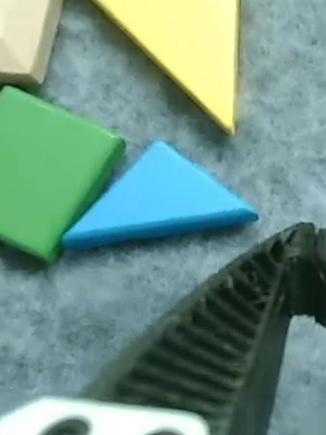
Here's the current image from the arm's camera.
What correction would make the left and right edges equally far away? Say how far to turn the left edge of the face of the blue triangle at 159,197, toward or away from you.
turn it 12 deg toward me
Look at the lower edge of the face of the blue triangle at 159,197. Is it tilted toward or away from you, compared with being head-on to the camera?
toward me
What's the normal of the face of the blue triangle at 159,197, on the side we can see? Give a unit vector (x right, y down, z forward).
[-0.19, -0.20, -0.96]
